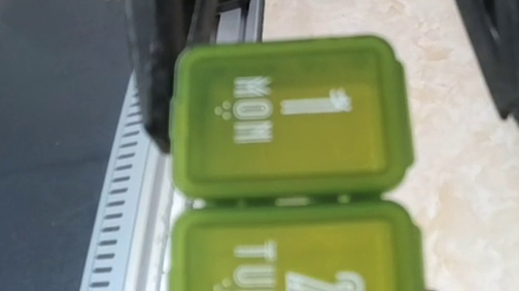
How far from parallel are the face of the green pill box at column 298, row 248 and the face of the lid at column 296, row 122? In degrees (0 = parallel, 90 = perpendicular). 4°.
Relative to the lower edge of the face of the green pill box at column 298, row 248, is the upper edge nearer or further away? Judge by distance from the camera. Further away.
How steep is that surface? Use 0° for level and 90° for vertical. 21°.
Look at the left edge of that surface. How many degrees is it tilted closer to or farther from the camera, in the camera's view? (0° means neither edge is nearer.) Farther by 3°.
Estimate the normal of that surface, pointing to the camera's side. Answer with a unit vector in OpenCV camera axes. [-0.12, -0.34, -0.93]
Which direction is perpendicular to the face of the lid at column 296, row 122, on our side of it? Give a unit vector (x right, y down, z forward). [-0.11, -0.27, -0.96]
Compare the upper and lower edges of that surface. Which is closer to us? Lower.
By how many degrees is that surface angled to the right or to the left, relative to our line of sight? Left by 3°.
